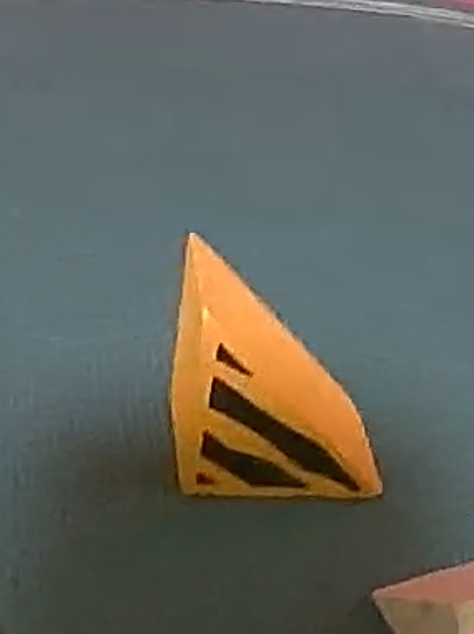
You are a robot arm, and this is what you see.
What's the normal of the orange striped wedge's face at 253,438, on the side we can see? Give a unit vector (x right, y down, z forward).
x=0.15, y=0.54, z=-0.83
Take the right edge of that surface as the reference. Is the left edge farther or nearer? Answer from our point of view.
nearer
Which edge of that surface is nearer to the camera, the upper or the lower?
upper
